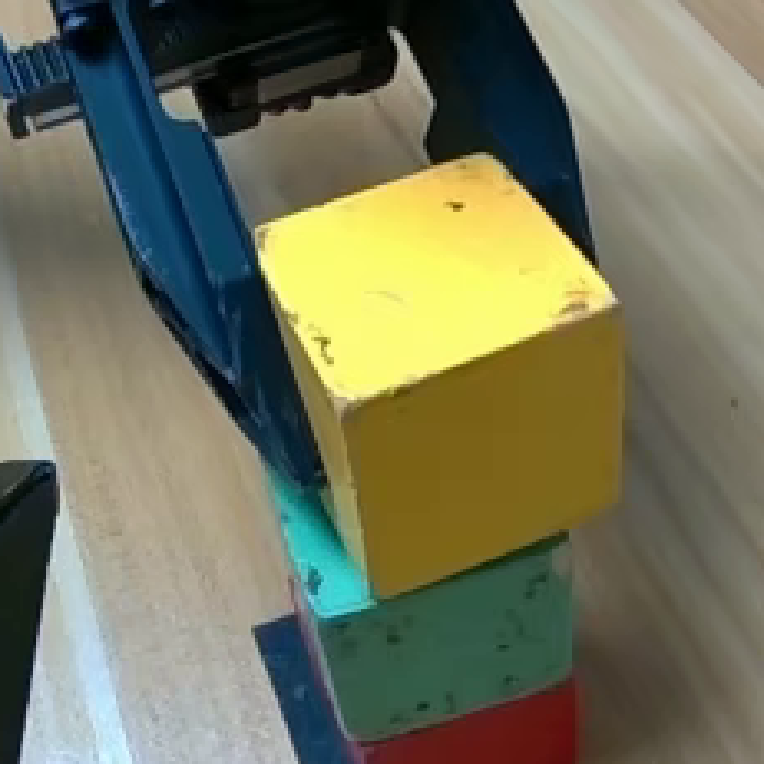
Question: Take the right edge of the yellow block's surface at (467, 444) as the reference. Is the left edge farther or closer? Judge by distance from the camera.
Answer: Closer

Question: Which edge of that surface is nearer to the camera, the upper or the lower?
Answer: The upper edge

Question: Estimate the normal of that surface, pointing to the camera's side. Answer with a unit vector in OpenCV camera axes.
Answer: (0.34, 0.54, -0.77)

